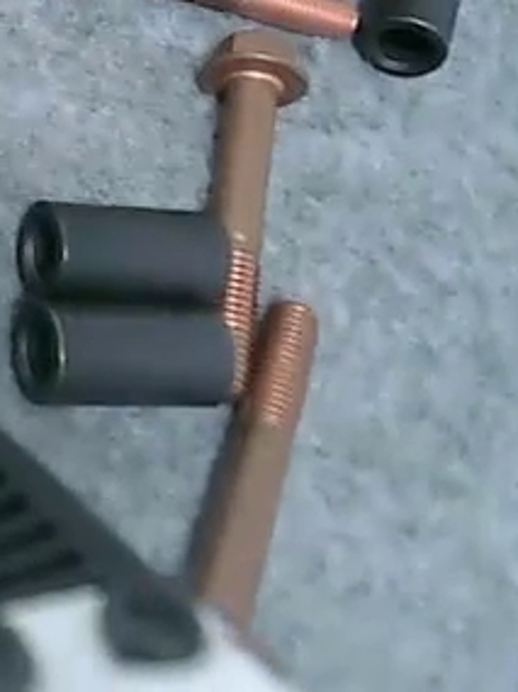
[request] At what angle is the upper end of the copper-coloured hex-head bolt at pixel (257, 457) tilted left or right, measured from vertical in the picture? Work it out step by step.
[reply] Ends: upper (302, 304); lower (211, 615)
Result: 16 degrees right
